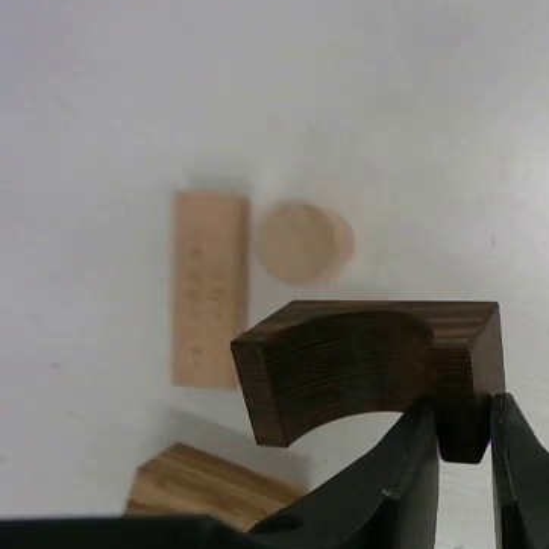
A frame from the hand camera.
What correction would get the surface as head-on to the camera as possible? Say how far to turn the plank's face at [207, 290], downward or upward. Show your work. Normal (right, down, forward): x=-0.33, y=0.03, z=-0.95
Result: turn it up by 4°
